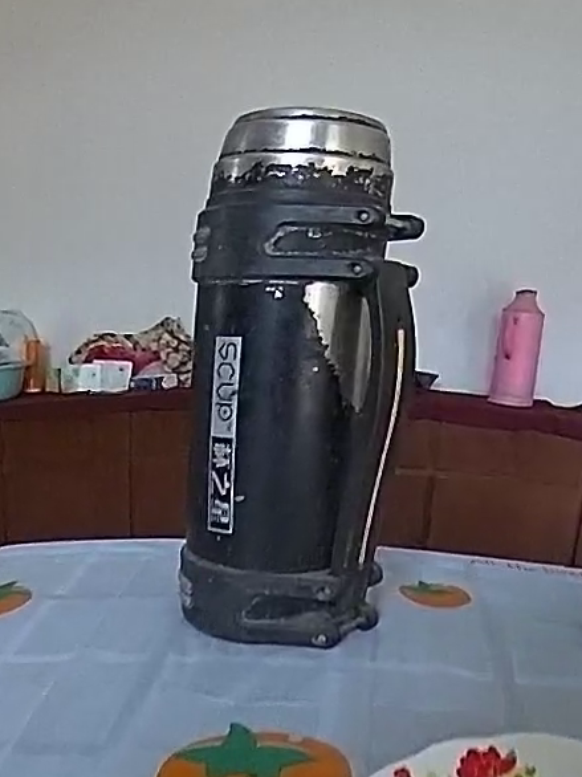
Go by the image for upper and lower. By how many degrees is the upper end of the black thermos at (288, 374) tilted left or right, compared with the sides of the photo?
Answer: 3 deg right
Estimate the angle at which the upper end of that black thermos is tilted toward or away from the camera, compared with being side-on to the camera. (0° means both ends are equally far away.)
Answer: 5 deg toward
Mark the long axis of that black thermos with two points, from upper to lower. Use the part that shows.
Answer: (311, 107) and (280, 649)
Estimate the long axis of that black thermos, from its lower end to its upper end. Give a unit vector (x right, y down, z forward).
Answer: (0.03, -1.00, -0.09)
